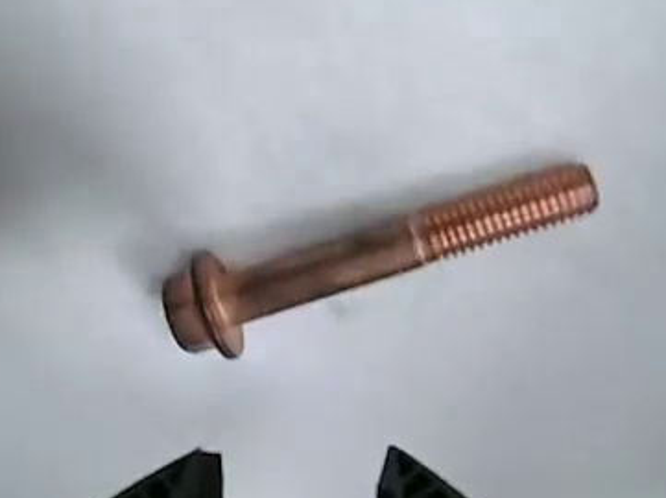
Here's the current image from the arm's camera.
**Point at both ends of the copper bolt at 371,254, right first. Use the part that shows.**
594,176 and 168,324

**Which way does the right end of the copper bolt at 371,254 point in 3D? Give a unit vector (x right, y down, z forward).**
[0.93, -0.32, -0.16]

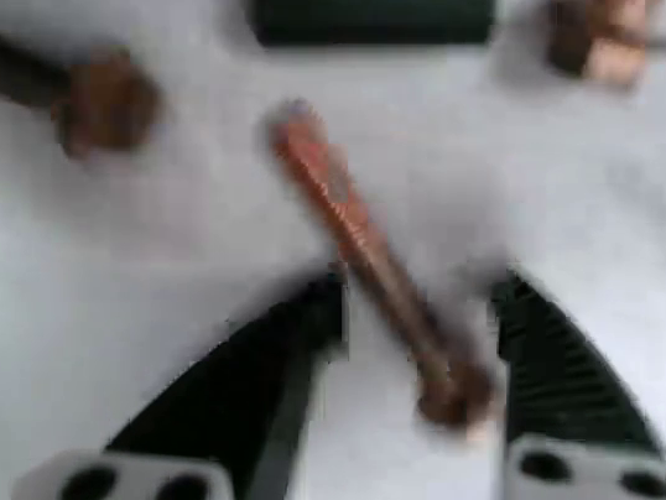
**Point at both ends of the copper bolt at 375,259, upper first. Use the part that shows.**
276,110 and 481,419

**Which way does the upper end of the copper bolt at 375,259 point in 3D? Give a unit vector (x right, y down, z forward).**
[-0.52, -0.75, -0.40]

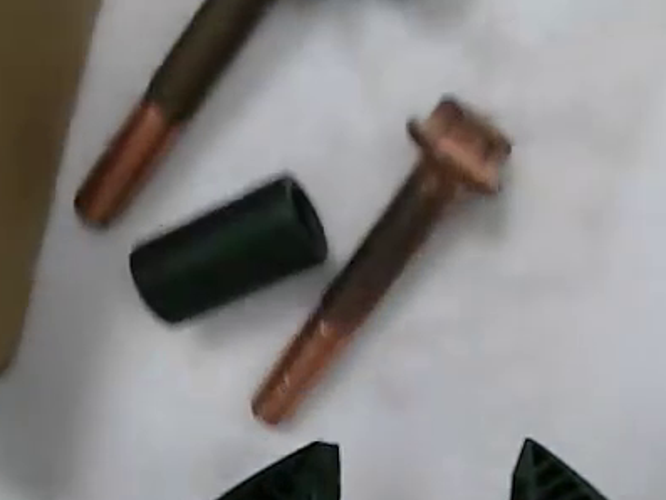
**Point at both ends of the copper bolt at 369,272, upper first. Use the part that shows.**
483,115 and 261,421

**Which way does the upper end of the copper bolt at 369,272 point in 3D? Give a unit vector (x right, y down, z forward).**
[0.55, -0.79, -0.28]

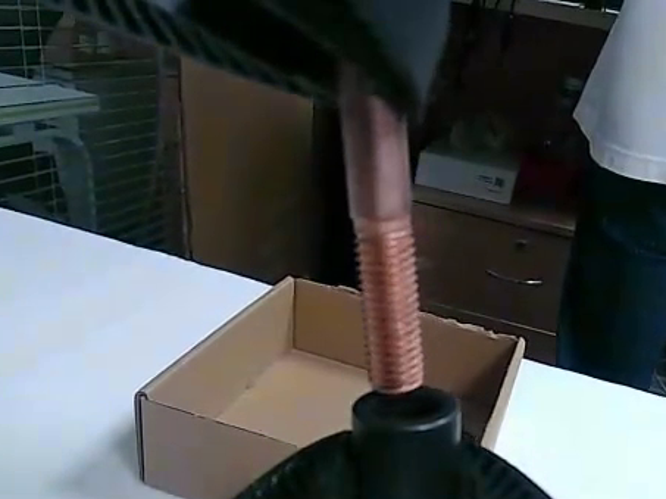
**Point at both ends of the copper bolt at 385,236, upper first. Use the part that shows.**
366,65 and 402,393

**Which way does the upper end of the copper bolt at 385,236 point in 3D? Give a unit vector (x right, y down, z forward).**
[-0.13, -0.97, -0.21]

